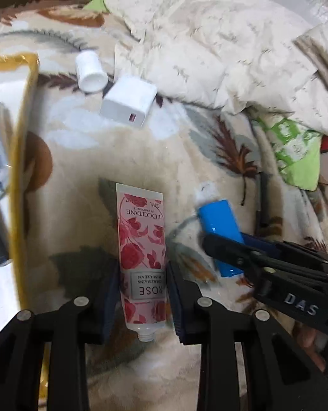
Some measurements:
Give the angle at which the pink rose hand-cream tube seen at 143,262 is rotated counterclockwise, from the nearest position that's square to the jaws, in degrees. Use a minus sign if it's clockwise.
4
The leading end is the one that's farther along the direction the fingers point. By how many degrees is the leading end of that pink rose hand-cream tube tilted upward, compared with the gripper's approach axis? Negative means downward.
50
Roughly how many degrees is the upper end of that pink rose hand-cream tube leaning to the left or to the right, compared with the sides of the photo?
to the left by 3 deg
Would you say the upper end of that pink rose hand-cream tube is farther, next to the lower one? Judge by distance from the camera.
yep
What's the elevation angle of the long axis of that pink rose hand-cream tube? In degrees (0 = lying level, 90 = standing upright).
7 deg
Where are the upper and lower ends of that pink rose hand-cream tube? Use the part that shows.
138,182 and 148,341
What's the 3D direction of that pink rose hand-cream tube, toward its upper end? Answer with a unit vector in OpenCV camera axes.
[-0.10, -0.89, 0.45]
